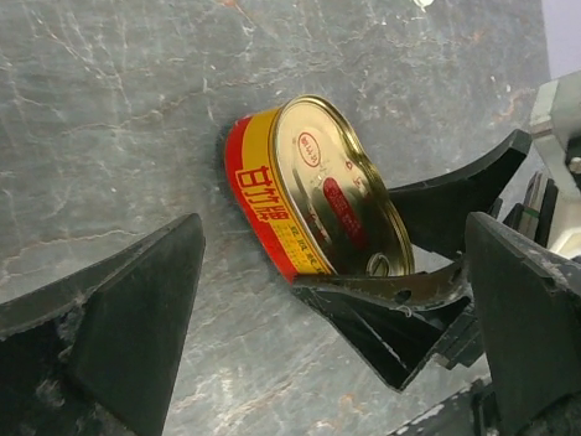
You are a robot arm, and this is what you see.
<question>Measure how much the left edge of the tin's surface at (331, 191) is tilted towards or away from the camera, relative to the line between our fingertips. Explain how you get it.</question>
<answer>Normal (right, down, forward): x=0.69, y=-0.10, z=-0.72
Line between the fingertips: x=1.00, y=0.00, z=-0.10
Result: 49 degrees towards the camera</answer>
